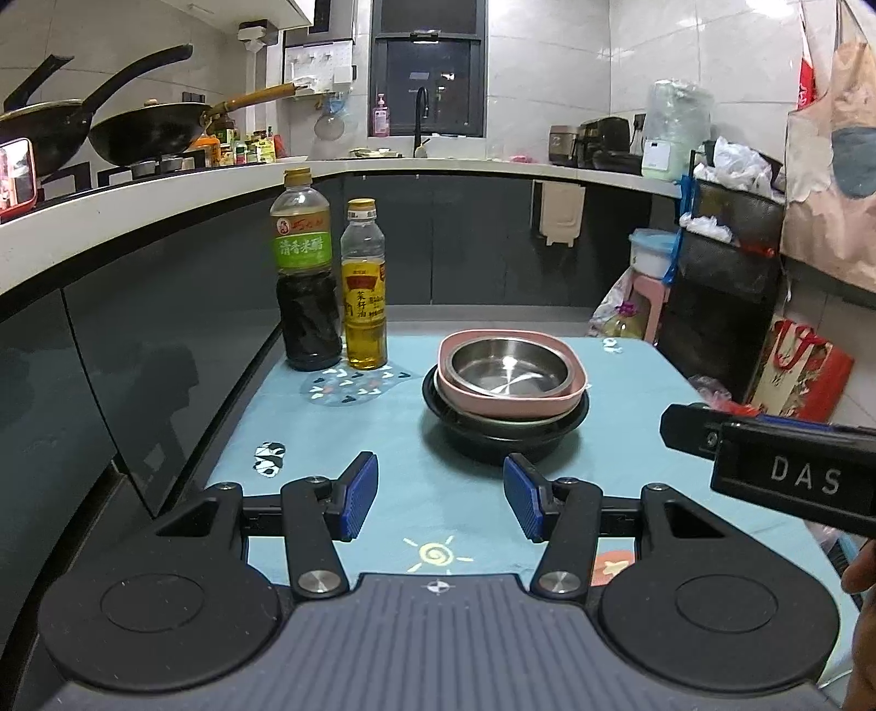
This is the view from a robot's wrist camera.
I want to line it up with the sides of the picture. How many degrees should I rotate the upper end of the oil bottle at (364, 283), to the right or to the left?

turn it 3 degrees right

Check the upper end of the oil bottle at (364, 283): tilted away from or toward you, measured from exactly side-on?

toward

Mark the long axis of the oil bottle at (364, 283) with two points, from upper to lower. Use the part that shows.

(361, 198) and (369, 369)

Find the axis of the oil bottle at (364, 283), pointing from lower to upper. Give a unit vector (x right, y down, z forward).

(0.01, -0.91, -0.42)

